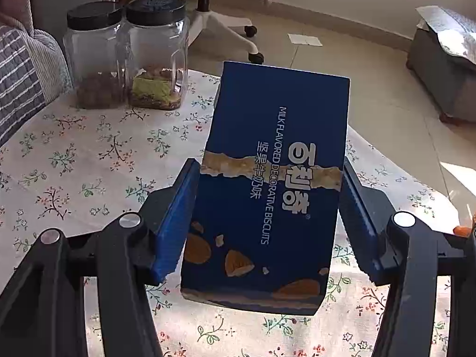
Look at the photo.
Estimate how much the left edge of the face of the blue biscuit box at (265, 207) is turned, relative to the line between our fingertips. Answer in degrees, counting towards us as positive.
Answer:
0
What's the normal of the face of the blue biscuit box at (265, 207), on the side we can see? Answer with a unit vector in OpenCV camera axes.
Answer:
[-0.08, -0.14, -0.99]
